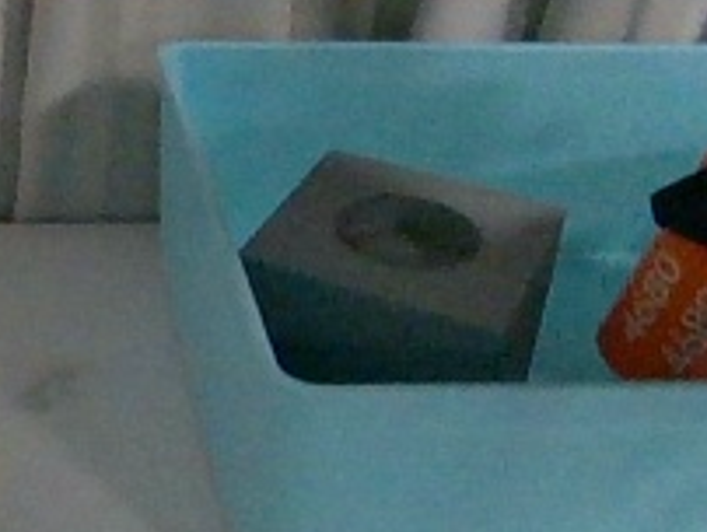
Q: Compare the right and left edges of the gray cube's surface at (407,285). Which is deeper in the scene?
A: the right edge
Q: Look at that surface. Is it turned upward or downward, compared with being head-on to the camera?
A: upward
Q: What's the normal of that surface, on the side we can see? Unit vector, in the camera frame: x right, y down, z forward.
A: x=0.15, y=-0.82, z=-0.55
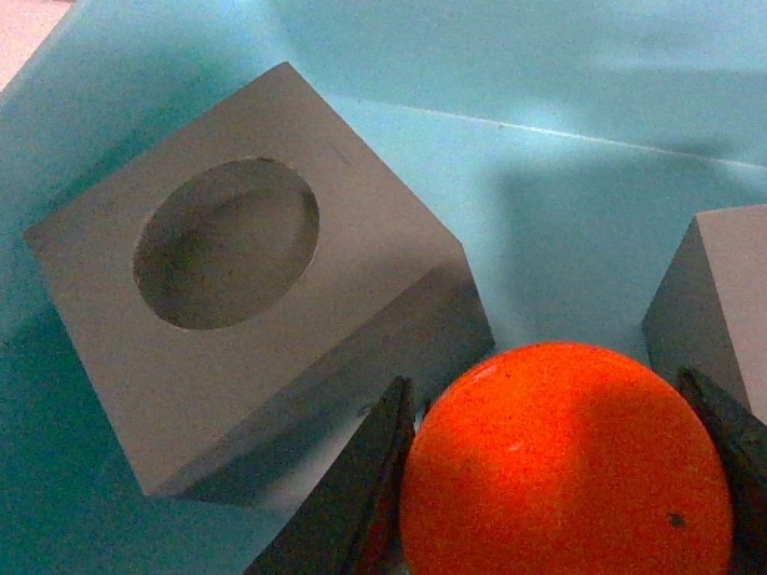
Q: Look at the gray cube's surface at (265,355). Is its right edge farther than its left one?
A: no
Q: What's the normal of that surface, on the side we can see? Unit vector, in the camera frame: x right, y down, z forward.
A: x=-0.26, y=-0.38, z=-0.89
